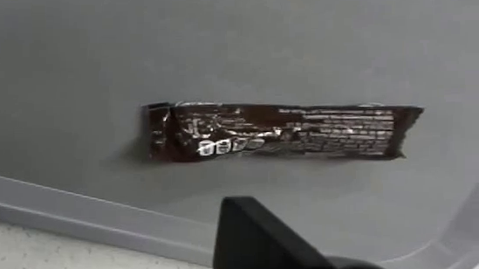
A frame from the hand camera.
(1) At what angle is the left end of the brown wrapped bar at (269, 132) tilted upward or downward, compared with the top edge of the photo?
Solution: 0°
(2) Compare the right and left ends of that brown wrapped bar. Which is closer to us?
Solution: left
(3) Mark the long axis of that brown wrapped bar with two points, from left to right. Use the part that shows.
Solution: (141, 131) and (422, 133)
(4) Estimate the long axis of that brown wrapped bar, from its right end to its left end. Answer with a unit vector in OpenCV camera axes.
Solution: (-0.91, -0.01, -0.41)
